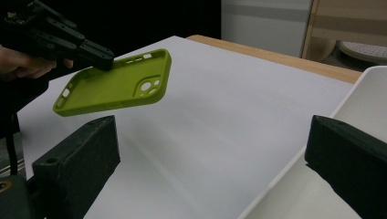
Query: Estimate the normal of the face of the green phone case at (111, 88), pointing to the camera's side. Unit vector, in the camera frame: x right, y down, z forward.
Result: (-0.32, -0.61, -0.73)
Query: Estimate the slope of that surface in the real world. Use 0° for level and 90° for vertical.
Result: 18°
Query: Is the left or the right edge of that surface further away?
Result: The left edge
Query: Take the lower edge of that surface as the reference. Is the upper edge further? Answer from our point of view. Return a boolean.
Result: True
